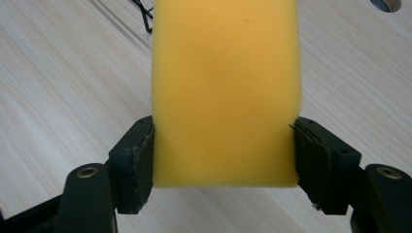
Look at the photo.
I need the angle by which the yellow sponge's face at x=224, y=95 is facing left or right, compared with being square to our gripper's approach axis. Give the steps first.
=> Normal (right, down, forward): [0.00, -0.06, -1.00]
Fingers: [-0.01, -0.31, 0.95]
Result: left by 1°
